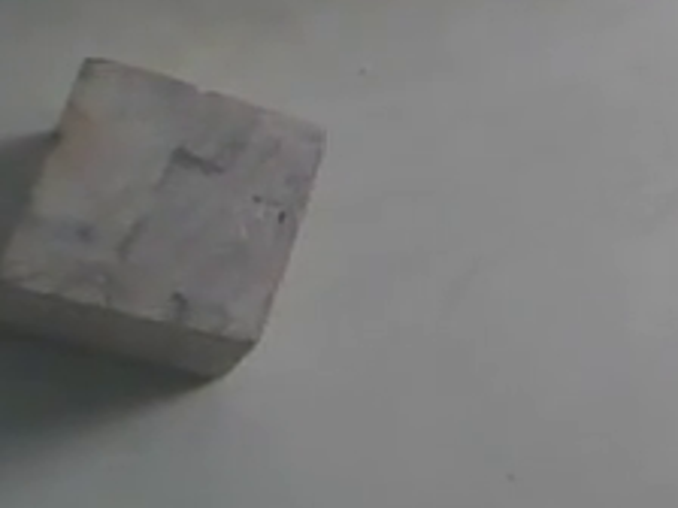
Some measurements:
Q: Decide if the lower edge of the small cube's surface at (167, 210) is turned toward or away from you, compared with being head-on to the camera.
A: Toward.
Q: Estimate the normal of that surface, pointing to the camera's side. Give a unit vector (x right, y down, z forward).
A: (0.19, -0.22, -0.96)
